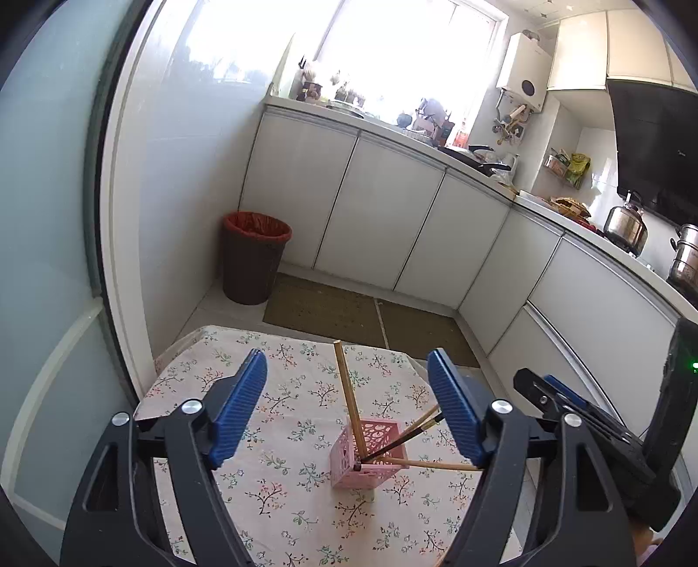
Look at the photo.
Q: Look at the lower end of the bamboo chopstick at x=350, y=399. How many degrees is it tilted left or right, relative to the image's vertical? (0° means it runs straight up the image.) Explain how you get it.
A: Ends: lower x=364, y=457; upper x=336, y=340
Result: right by 13 degrees
